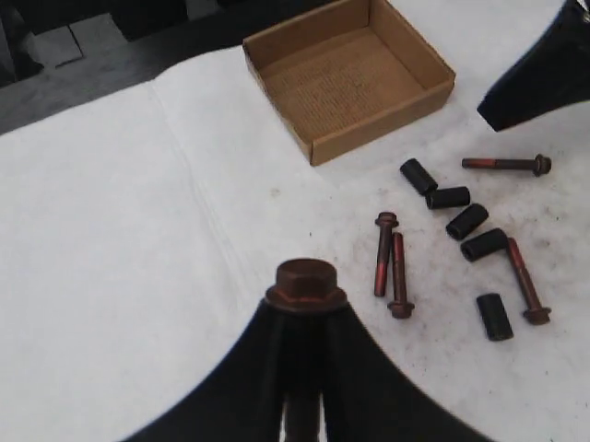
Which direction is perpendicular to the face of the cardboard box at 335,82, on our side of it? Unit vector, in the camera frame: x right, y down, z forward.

(-0.06, -0.47, -0.88)

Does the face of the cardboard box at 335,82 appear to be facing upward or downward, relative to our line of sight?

upward

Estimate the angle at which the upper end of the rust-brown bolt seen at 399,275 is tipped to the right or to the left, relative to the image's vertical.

3° to the left

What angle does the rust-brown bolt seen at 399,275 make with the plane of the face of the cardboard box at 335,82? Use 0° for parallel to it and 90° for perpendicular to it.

2°

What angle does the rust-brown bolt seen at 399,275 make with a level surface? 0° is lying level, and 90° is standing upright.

3°

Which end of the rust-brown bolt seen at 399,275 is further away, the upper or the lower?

the upper end

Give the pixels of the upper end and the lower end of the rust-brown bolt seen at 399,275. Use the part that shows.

397,232 and 401,319

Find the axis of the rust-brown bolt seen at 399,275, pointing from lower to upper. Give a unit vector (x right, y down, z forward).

(0.07, -0.87, 0.49)

